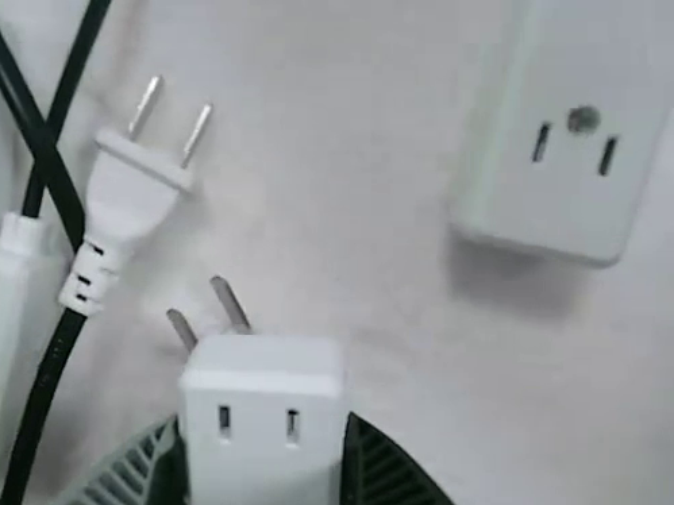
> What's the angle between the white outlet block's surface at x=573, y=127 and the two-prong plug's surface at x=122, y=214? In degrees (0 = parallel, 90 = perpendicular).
5°
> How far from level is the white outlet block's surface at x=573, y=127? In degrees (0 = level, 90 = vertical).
5°
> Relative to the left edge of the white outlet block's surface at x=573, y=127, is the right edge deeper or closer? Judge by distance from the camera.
deeper
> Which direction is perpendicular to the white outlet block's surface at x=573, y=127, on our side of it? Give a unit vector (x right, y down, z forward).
[0.10, 0.16, -0.98]
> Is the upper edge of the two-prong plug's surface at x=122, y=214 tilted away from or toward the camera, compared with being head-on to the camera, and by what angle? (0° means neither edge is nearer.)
toward by 2°
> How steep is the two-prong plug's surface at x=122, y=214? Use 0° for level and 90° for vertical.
9°
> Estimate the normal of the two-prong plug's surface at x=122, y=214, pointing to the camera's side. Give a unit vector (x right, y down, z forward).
[0.15, 0.10, -0.98]
